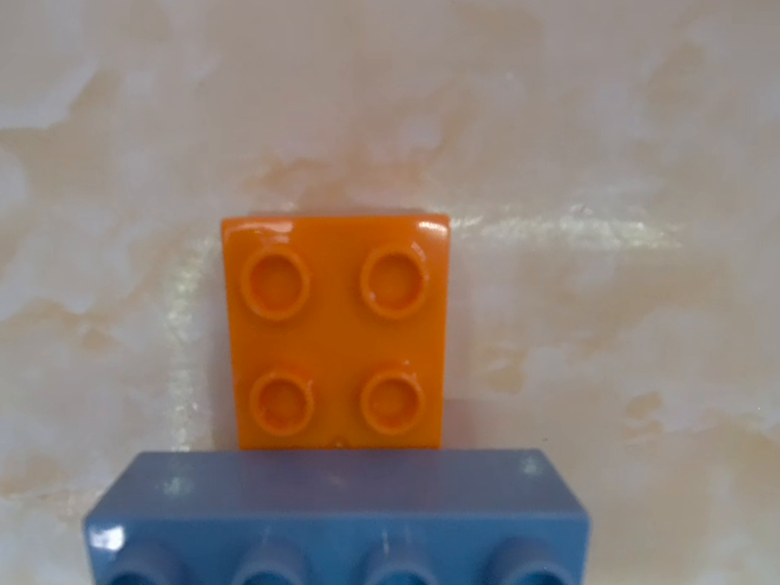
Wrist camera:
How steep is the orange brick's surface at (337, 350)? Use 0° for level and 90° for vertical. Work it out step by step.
Normal (right, down, forward): x=0.12, y=0.11, z=-0.99
Up: x=0.09, y=0.12, z=-0.99
Result: 2 deg
